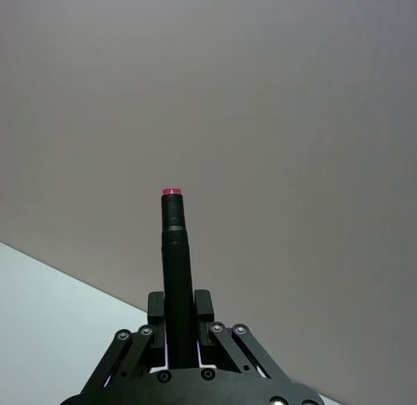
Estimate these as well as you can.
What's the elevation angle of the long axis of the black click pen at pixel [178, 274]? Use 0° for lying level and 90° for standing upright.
40°
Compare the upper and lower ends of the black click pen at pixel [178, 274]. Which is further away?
upper
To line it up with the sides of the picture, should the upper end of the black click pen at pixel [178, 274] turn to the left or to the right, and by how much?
turn it 4° right
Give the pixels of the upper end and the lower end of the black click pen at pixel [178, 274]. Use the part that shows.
[172, 188] and [184, 368]
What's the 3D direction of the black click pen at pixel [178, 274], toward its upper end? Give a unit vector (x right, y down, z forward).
(-0.11, -0.87, 0.49)
